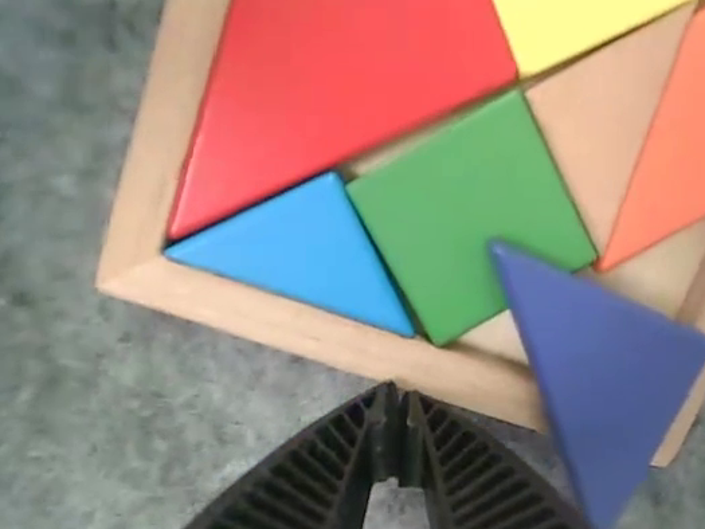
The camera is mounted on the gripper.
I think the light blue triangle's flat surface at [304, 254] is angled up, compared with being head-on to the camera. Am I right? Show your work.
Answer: Normal (right, down, forward): x=-0.05, y=0.19, z=-0.98
Result: No.
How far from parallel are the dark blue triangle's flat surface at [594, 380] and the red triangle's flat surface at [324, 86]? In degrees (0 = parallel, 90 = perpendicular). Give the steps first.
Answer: Normal (right, down, forward): x=-0.03, y=0.16, z=-0.99
Other normal: x=-0.05, y=0.17, z=-0.98
Result: 1 degree.
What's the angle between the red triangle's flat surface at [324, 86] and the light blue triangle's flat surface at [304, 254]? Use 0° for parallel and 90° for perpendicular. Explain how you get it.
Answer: Normal (right, down, forward): x=-0.05, y=0.17, z=-0.98
Other normal: x=-0.05, y=0.19, z=-0.98
Result: 1 degree.
